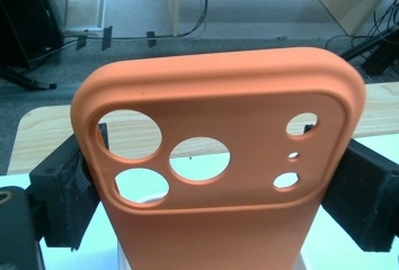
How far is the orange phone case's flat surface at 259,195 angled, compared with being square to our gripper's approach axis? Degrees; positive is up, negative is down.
-15
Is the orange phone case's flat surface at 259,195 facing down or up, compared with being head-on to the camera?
down
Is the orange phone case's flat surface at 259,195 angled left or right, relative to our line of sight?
right
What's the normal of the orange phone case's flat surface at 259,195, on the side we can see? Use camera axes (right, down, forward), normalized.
(0.07, 0.53, -0.84)
